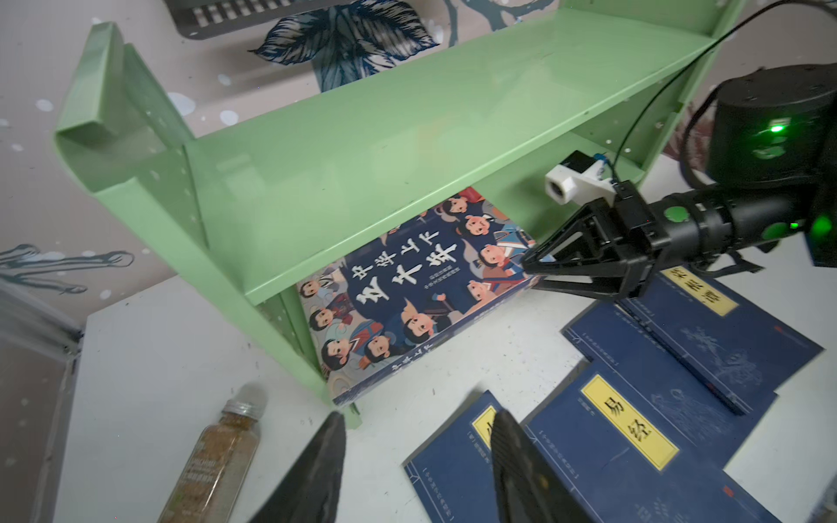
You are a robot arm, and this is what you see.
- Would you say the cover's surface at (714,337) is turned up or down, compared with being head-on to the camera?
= Up.
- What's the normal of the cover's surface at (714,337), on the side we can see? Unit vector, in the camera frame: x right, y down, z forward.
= (-0.13, -0.63, -0.77)
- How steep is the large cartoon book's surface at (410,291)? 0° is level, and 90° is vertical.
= 1 degree.
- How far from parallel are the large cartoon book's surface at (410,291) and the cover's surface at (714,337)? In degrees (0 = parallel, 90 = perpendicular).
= 2 degrees.
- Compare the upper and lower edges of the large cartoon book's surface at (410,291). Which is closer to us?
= Lower.
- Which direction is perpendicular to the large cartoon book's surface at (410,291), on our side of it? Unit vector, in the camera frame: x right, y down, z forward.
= (-0.09, -0.62, -0.78)
